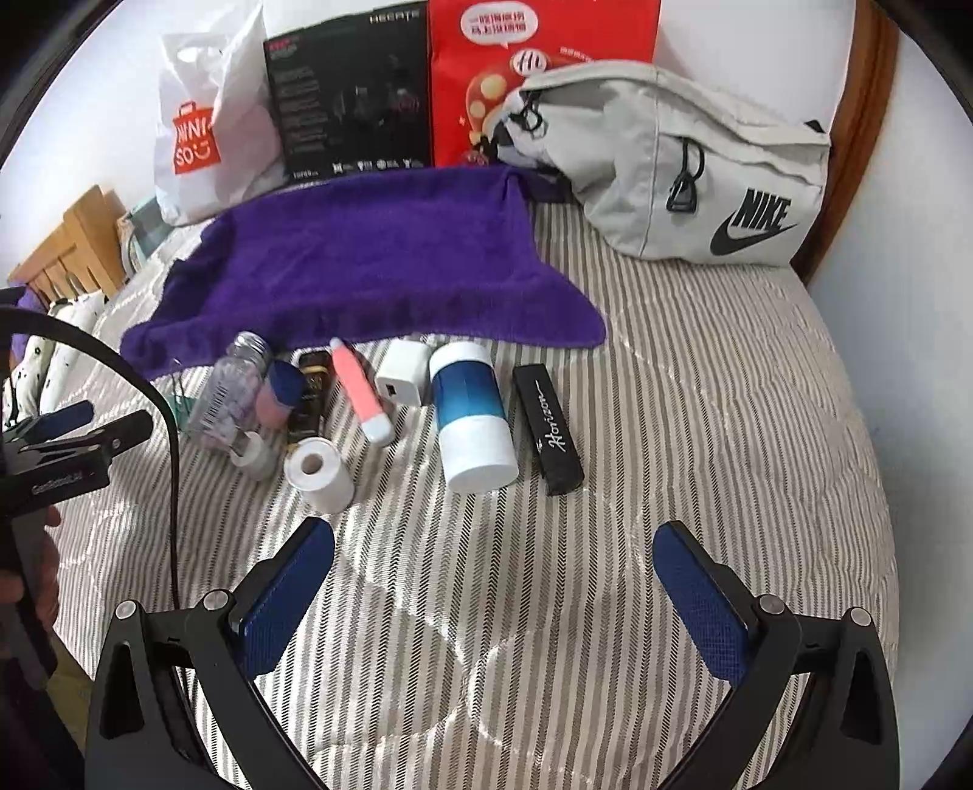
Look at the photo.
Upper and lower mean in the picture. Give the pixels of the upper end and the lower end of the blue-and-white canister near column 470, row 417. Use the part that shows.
column 454, row 342 and column 487, row 491

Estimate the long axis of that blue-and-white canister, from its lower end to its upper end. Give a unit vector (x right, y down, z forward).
[-0.20, -0.82, 0.53]

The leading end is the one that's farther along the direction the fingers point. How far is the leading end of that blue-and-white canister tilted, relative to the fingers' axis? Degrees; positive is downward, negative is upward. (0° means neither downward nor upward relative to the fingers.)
-45

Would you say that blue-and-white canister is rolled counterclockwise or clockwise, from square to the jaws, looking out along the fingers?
CCW

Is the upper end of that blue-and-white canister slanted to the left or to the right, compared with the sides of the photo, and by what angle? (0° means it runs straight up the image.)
Left by 12°

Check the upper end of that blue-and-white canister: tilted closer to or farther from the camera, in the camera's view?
Farther

